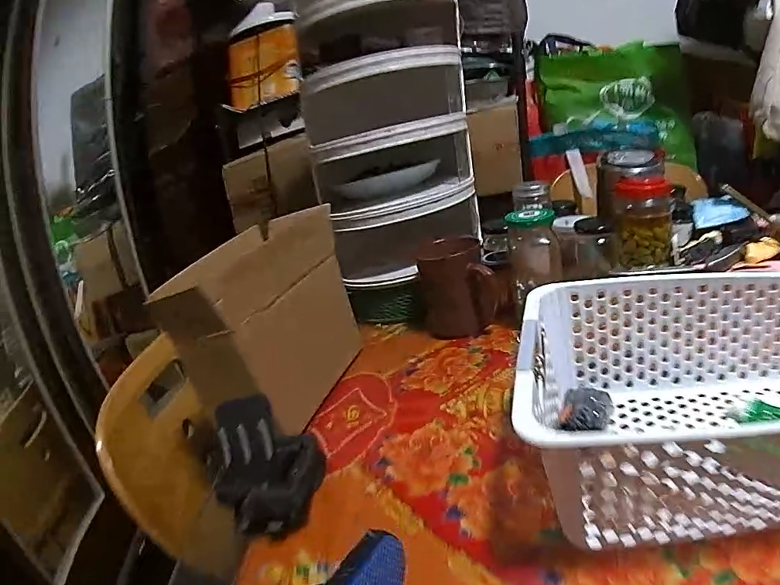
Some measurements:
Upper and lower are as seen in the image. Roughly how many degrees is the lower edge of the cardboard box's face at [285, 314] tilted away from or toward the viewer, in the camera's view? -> toward by 6 degrees
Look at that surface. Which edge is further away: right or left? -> right
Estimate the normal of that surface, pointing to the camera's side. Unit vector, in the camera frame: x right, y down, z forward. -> (0.89, -0.07, -0.45)
